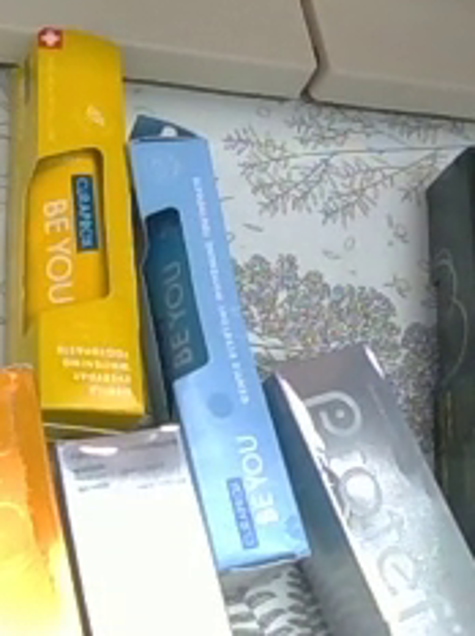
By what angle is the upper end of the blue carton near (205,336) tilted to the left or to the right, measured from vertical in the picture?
To the left by 12 deg.
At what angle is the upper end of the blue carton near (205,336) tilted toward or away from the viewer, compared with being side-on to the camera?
Away from the viewer by 22 deg.
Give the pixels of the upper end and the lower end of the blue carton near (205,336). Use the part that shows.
(158,114) and (255,574)
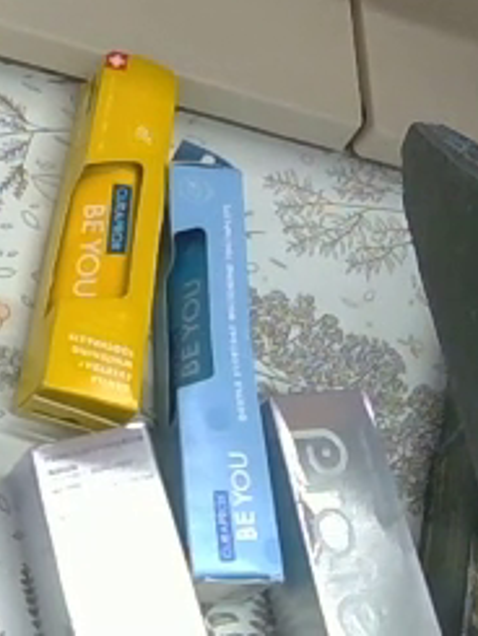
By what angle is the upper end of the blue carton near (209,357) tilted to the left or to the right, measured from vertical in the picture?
To the left by 4 deg.
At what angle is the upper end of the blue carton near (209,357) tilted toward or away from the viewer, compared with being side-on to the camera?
Away from the viewer by 23 deg.
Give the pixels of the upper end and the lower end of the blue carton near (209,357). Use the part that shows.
(192,143) and (227,600)
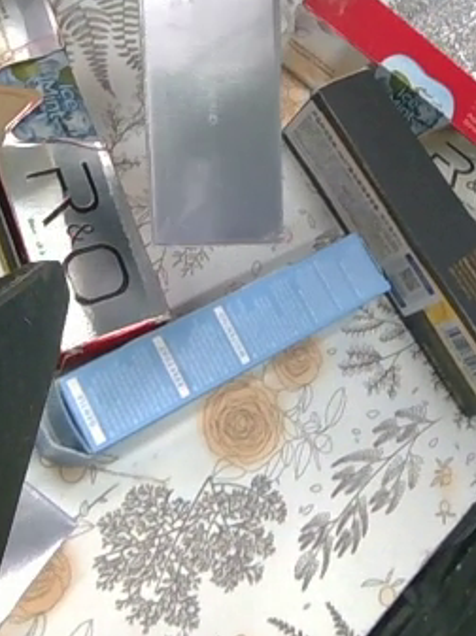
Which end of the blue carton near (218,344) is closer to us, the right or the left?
The left end.
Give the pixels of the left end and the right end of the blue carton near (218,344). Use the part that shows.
(49,434) and (375,260)
